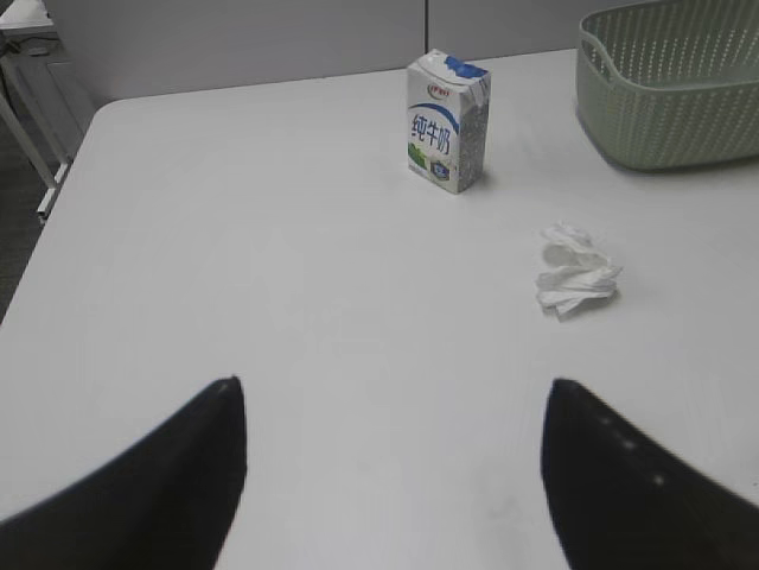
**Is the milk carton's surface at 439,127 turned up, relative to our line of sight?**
no

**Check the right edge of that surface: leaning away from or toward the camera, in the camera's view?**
toward the camera

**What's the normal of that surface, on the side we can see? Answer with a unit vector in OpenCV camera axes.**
[-0.74, 0.52, -0.42]

